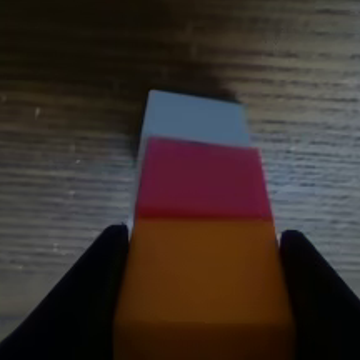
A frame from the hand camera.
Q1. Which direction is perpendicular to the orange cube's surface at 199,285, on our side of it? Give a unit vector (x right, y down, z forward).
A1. (0.00, -0.82, -0.57)

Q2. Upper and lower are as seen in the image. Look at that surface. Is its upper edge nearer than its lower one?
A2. no

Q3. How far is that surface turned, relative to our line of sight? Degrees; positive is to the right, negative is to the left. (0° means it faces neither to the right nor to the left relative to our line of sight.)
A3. 1

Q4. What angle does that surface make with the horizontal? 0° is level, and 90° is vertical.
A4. 85°

